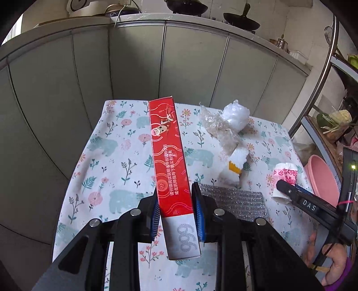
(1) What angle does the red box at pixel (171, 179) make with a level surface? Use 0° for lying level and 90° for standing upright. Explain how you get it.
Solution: Ends: lower (184, 259); upper (161, 97)
Axis, upper to lower (right, down, forward): x=0.15, y=0.90, z=-0.41
Up: x=0.14, y=-0.66, z=-0.73
Result: 16°
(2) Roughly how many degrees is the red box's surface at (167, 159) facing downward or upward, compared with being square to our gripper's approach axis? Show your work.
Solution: Normal (right, down, forward): x=-0.03, y=-0.39, z=-0.92
Fingers: x=-0.02, y=-0.22, z=0.98
Result: up by 36°
